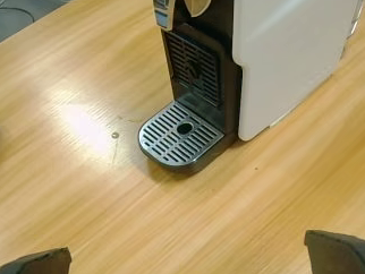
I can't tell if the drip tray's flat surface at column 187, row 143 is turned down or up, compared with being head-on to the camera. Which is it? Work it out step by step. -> Normal (right, down, forward): (-0.08, -0.70, -0.71)
Result: up
